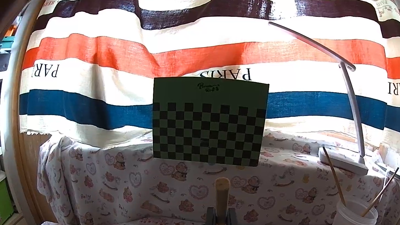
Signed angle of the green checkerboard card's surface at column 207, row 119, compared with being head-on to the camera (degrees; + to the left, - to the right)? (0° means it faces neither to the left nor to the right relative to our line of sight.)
6
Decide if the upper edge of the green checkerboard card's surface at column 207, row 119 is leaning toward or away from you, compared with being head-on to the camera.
Toward me.
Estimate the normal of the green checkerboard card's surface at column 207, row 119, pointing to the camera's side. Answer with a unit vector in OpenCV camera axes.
(-0.15, 0.10, -0.98)
